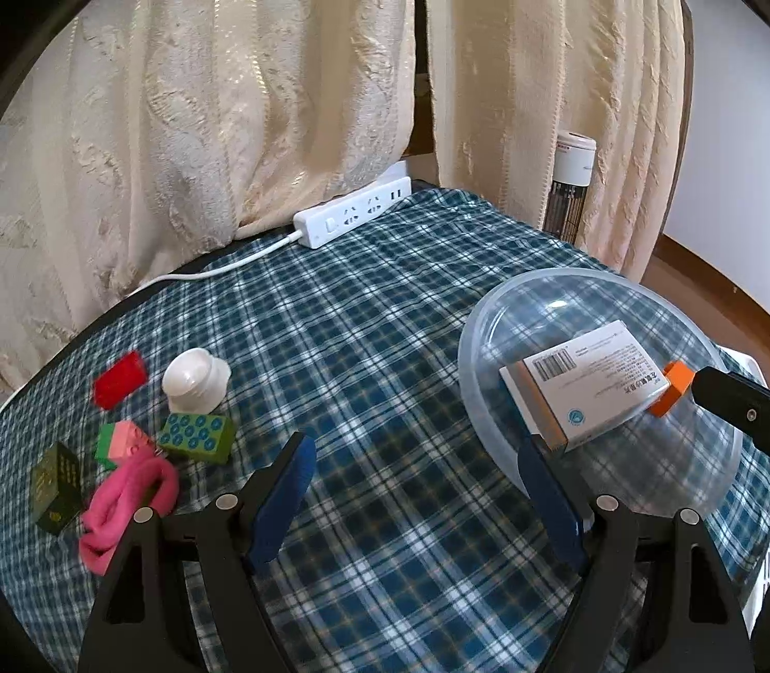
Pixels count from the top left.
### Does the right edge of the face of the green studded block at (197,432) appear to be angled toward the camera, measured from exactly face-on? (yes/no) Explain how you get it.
Normal (right, down, forward): (-0.12, -0.71, -0.69)
Result: yes

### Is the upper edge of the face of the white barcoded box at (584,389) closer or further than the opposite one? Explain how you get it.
Normal (right, down, forward): (-0.32, -0.64, -0.70)
Result: further

